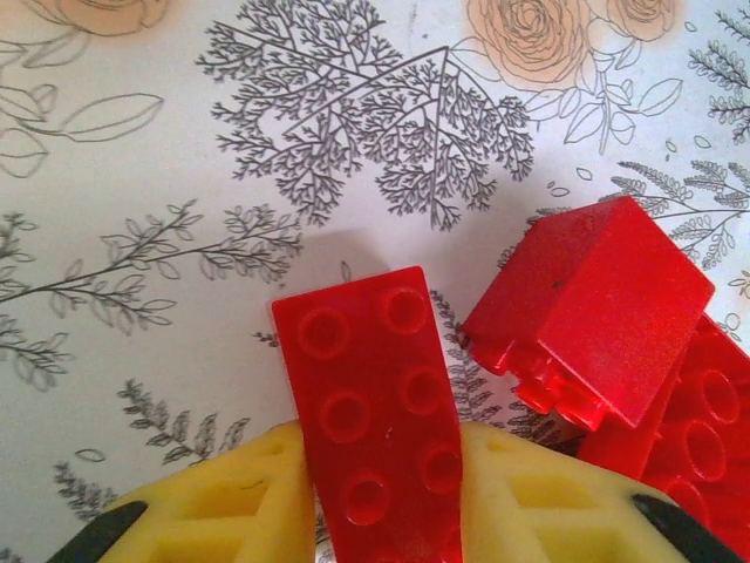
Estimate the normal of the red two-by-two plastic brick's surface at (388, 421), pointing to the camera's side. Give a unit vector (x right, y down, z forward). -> x=0.13, y=-0.02, z=-0.99
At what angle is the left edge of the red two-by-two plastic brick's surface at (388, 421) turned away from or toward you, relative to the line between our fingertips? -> toward by 9°
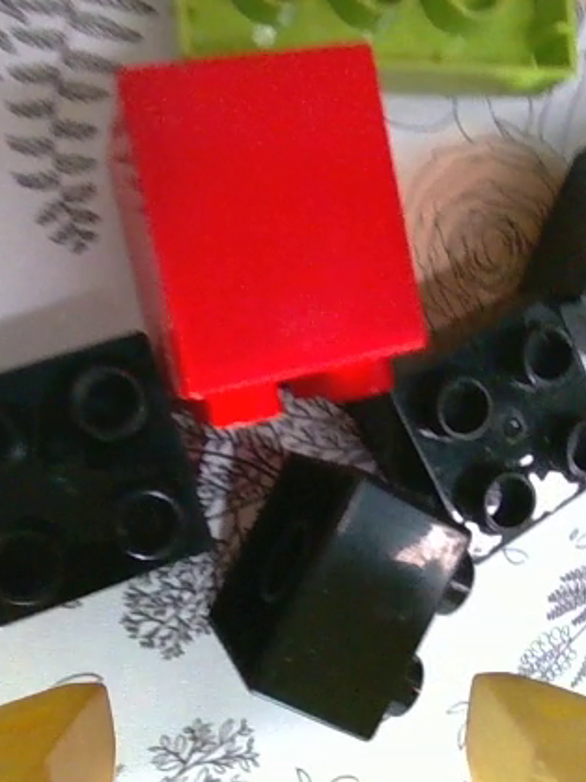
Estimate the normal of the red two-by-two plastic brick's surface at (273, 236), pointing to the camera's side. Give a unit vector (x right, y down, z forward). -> x=0.26, y=0.00, z=-0.97
